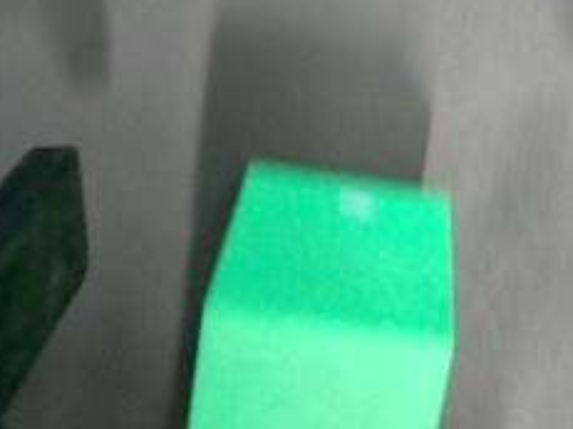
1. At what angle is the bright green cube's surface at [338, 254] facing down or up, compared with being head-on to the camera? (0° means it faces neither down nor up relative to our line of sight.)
55° up
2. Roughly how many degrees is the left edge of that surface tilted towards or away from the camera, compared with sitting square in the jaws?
9° towards
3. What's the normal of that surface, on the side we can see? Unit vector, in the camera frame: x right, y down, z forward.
[0.09, -0.83, -0.55]
